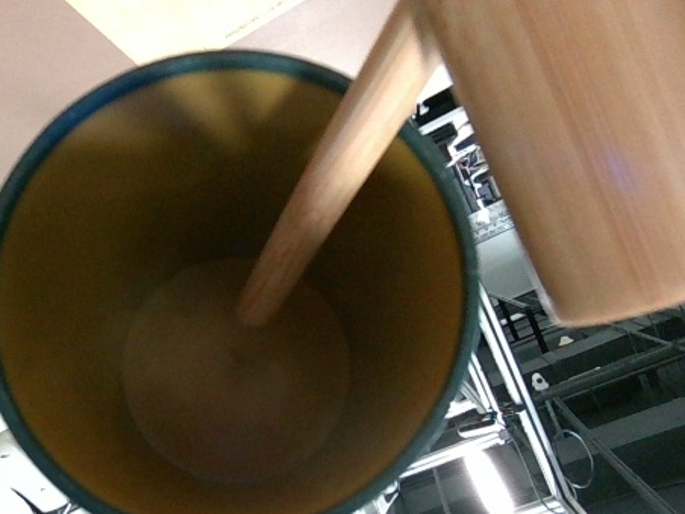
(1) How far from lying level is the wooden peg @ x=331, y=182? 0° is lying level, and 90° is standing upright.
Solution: 17 degrees
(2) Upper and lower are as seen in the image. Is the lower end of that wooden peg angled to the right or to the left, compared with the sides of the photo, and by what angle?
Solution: left by 31 degrees
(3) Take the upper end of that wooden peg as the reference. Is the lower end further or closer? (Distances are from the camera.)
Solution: further
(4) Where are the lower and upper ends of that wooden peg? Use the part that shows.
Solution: x=247, y=324 and x=431, y=13
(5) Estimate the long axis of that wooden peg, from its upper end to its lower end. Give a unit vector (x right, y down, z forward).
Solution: (-0.38, 0.50, 0.78)
